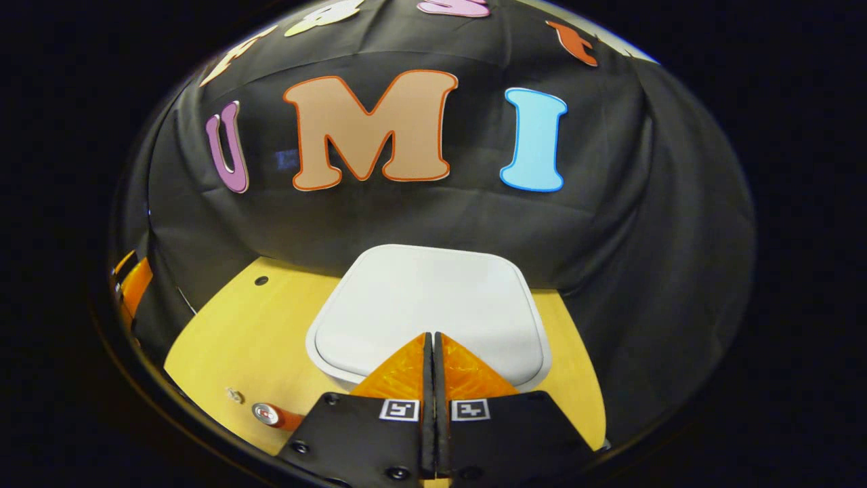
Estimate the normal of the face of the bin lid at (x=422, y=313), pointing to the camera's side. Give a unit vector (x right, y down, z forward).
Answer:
(0.09, -0.84, -0.53)
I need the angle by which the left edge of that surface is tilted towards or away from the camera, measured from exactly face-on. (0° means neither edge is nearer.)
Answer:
towards by 4 deg
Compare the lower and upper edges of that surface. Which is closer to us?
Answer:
lower
